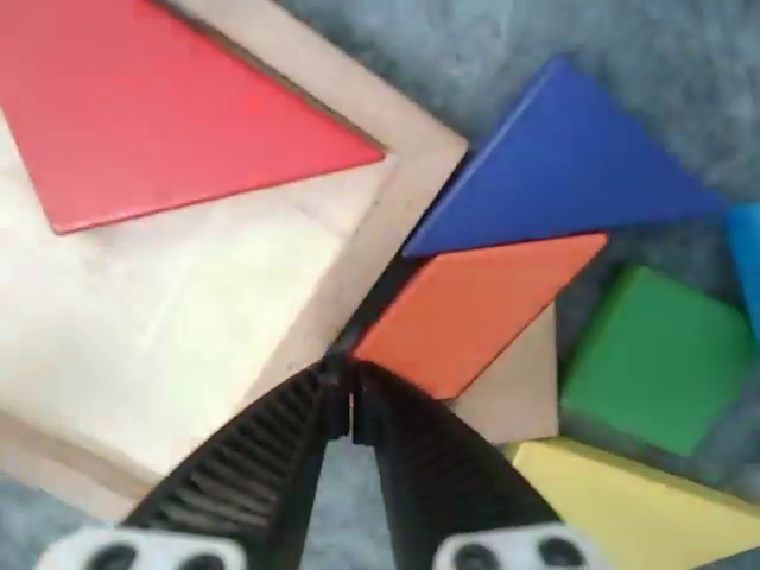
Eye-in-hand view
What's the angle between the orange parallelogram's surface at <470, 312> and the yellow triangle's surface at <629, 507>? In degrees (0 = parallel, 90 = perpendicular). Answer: 8 degrees
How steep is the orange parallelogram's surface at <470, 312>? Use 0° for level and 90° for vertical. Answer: 5 degrees
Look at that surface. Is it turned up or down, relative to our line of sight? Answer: Down
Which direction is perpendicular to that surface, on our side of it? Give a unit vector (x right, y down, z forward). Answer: x=-0.04, y=0.38, z=-0.92
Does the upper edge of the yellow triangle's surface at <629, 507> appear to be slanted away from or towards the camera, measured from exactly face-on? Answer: Towards
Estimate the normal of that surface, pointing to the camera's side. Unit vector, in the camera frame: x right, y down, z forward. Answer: x=-0.08, y=0.26, z=-0.96
